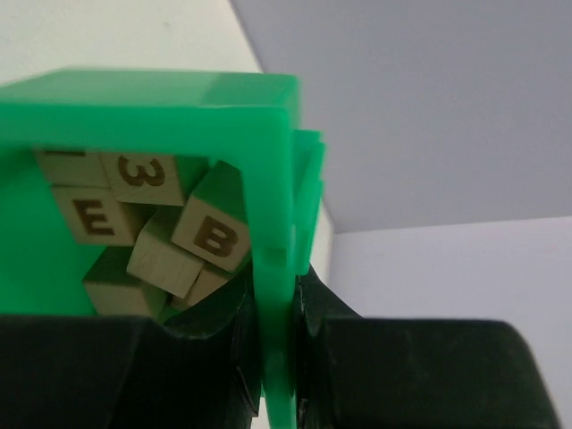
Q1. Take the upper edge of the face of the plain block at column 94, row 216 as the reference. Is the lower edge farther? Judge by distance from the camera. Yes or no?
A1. yes

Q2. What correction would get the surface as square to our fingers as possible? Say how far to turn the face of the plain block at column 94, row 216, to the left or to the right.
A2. turn it 4 degrees to the right

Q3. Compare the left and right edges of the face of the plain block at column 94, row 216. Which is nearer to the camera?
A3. the right edge

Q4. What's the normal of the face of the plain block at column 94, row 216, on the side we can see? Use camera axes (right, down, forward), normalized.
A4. (-0.10, 0.55, -0.83)

